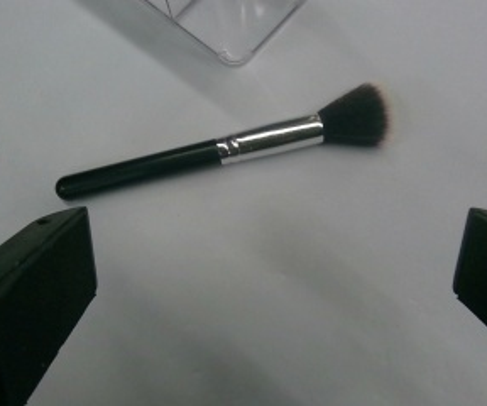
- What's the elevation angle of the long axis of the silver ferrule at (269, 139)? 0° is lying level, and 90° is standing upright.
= 2°
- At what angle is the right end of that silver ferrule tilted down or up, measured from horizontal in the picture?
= Up by 14°
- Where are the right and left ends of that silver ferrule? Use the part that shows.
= (322, 126) and (218, 152)
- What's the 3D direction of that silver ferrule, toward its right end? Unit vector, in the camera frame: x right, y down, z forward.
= [0.97, -0.23, -0.03]
